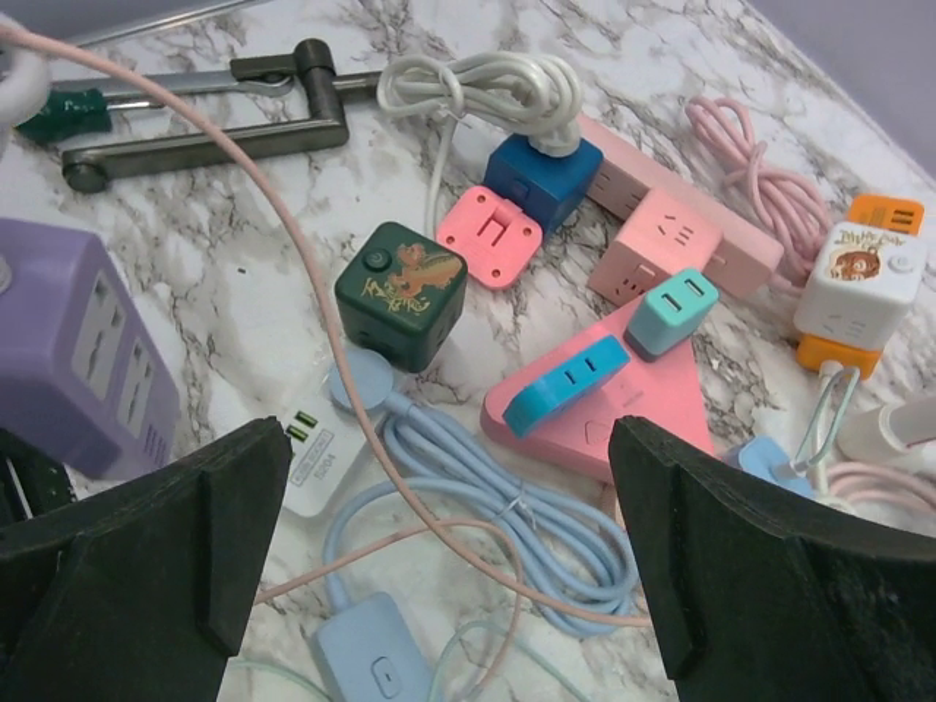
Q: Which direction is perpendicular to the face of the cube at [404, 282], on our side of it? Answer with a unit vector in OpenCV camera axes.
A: [0.07, -0.39, -0.92]
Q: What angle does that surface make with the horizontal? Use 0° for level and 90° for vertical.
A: 3°.
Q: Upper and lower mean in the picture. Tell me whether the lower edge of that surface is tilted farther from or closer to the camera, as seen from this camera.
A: Closer to the camera.
